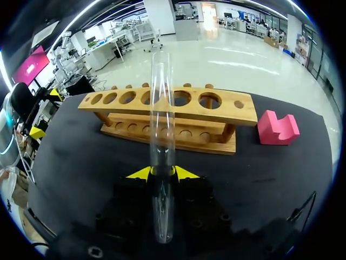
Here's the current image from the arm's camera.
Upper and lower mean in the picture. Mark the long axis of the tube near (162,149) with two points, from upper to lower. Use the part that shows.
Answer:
(161,52) and (164,243)
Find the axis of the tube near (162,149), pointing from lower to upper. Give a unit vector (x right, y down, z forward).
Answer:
(-0.02, -1.00, 0.09)
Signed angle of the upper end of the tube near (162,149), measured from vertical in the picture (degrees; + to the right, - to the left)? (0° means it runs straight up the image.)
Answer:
-1
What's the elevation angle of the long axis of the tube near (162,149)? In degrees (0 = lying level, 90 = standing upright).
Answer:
27 degrees
